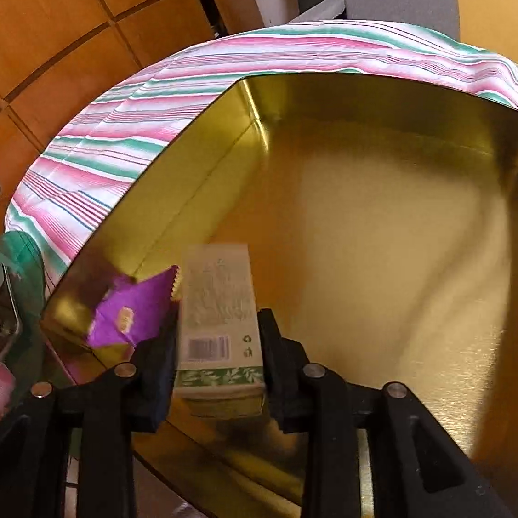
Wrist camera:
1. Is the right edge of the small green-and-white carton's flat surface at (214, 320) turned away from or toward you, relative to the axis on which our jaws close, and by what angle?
toward by 4 degrees
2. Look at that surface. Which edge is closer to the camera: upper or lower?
lower
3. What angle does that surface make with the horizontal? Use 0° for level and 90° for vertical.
21 degrees
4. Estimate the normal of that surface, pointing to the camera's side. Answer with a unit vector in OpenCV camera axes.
[0.03, -0.68, -0.73]
